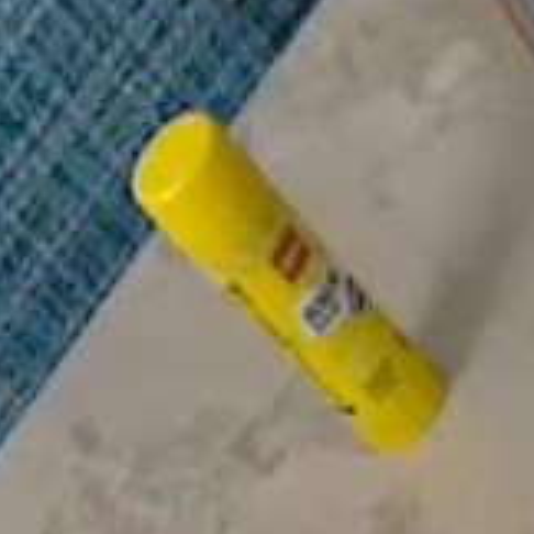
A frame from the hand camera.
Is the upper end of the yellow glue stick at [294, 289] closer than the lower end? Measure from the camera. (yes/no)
Yes
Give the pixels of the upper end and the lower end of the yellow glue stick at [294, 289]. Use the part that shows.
[155, 136] and [429, 436]
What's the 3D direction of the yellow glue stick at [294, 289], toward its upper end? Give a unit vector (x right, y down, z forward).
(-0.61, -0.59, -0.53)
